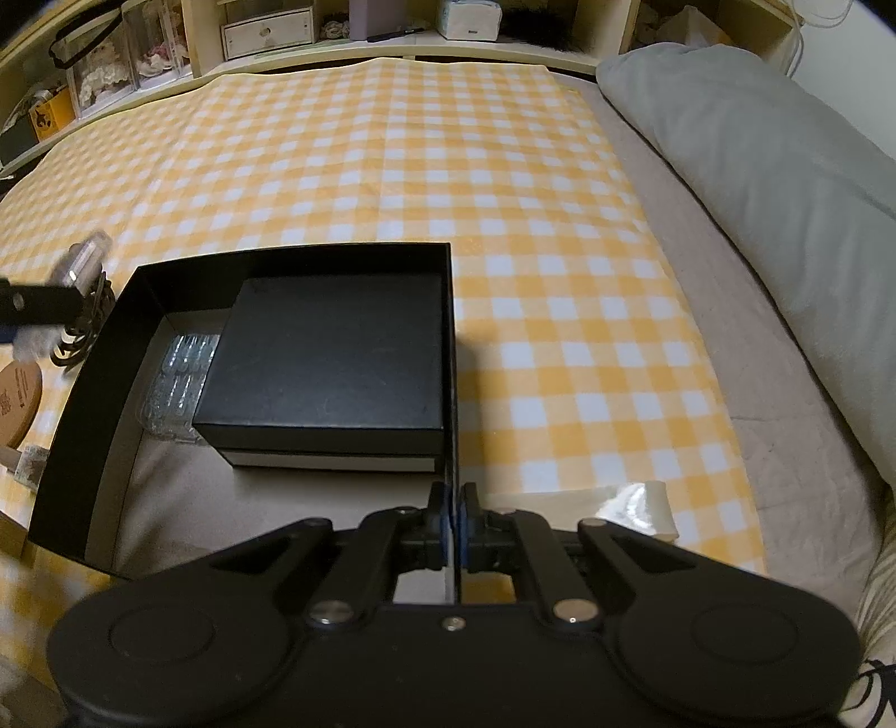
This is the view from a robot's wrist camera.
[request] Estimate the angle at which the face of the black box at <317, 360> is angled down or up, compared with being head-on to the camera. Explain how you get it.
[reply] Normal (right, down, forward): (0.03, -0.57, -0.82)
Result: up by 37°
